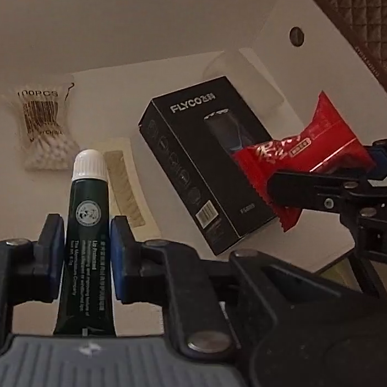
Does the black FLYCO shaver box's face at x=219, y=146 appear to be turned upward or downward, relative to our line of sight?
Up
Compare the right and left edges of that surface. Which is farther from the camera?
Right
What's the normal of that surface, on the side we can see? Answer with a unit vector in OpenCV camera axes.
[0.34, -0.43, -0.84]
